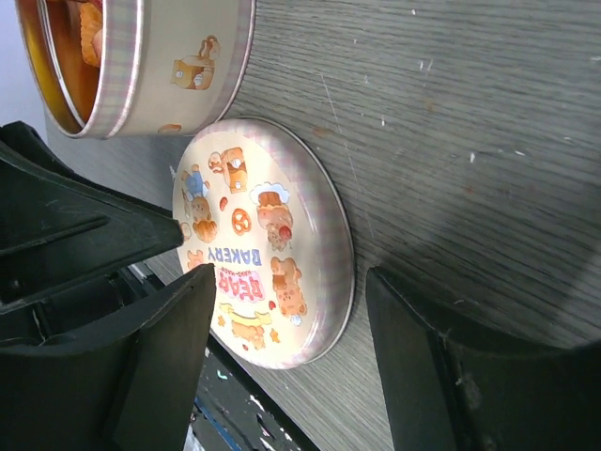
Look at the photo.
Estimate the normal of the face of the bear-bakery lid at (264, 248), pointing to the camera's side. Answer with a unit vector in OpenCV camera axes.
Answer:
[-0.69, 0.20, -0.70]
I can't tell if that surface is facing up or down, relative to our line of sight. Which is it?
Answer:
down
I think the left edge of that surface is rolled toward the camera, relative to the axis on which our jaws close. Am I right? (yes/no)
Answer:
no
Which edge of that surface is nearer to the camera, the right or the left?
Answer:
the right edge
